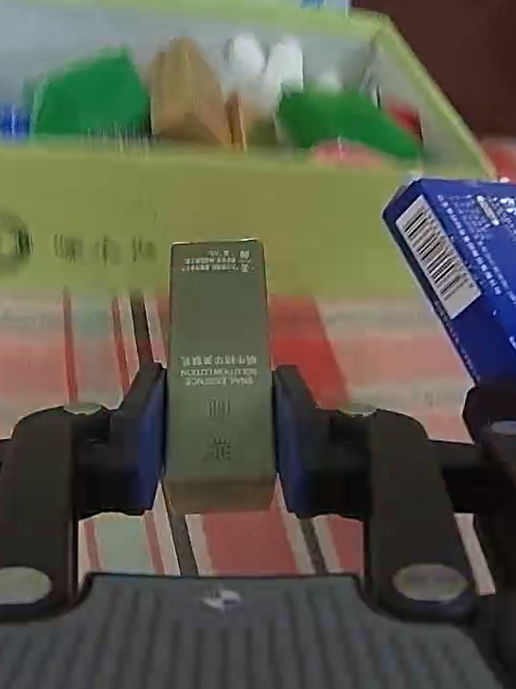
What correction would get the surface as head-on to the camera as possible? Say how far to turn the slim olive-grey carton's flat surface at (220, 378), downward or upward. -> Turn it 32° down.
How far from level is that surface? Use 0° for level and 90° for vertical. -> 17°.
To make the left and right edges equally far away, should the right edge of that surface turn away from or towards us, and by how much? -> Turn it 5° away from us.
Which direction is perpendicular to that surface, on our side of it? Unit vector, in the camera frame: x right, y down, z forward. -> [-0.04, -0.57, -0.82]
